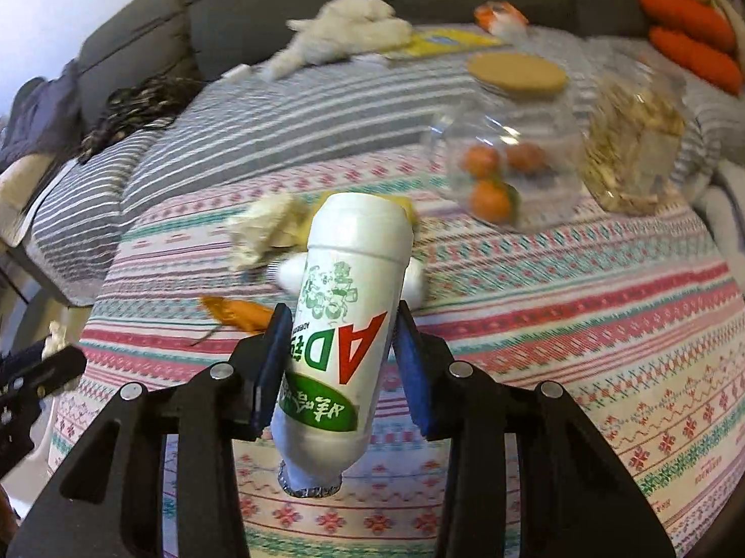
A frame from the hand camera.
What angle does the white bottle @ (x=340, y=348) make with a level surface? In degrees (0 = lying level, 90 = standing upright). 30 degrees
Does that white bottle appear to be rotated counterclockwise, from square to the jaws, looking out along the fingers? No
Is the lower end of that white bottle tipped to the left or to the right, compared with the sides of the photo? Left
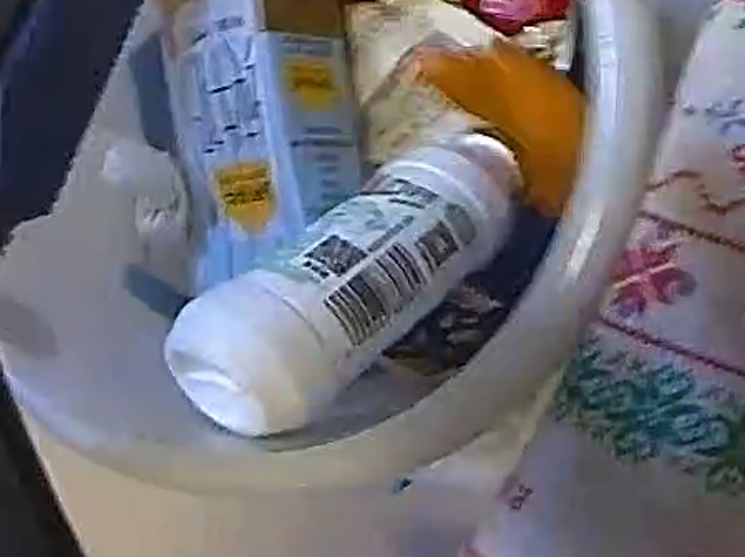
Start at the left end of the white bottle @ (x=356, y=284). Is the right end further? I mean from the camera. Yes
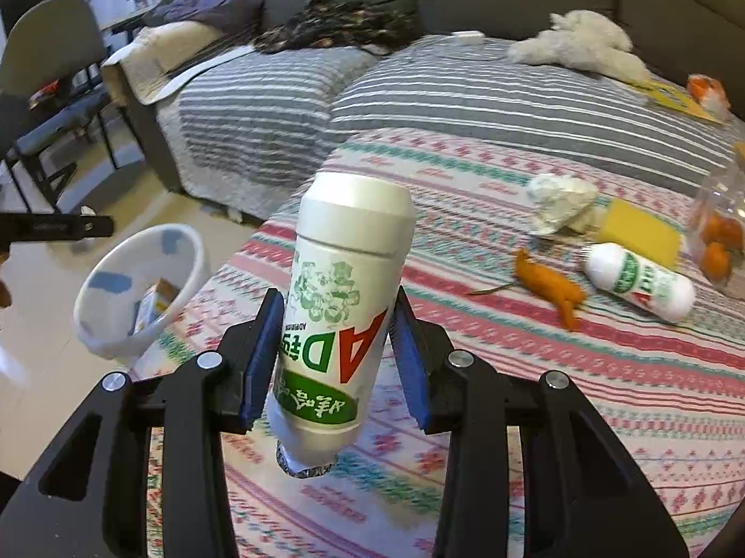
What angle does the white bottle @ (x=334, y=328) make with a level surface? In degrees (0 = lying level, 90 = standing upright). 43 degrees
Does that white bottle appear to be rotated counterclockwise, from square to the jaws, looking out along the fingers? No
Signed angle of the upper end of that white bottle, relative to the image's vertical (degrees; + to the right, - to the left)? 11
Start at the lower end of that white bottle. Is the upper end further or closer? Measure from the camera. Closer
